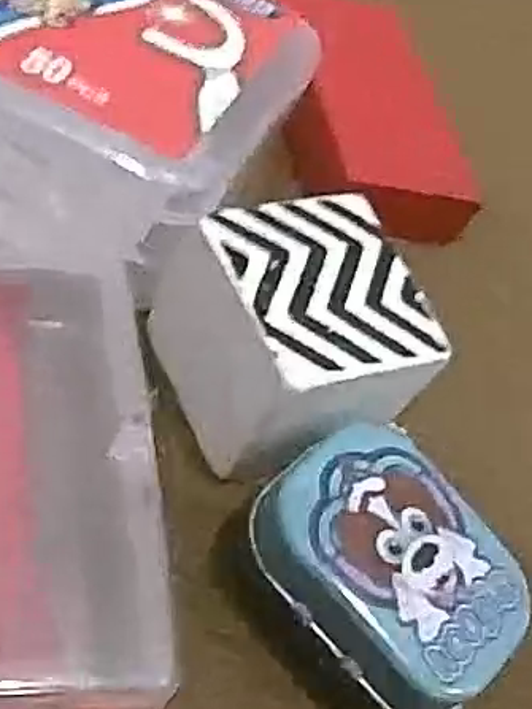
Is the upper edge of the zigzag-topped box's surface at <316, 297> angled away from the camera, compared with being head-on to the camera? yes
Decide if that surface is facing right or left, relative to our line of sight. right
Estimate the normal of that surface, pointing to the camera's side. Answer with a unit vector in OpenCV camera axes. (0.36, -0.54, -0.76)
